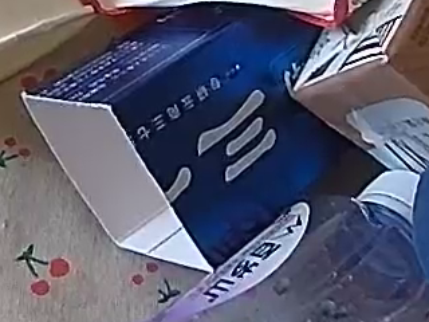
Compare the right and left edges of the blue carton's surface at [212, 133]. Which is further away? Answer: The right edge.
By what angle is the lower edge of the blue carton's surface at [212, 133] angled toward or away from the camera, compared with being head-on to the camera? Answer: 3 degrees toward the camera.
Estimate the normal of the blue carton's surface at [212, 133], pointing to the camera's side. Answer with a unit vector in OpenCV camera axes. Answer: x=0.59, y=-0.02, z=-0.80
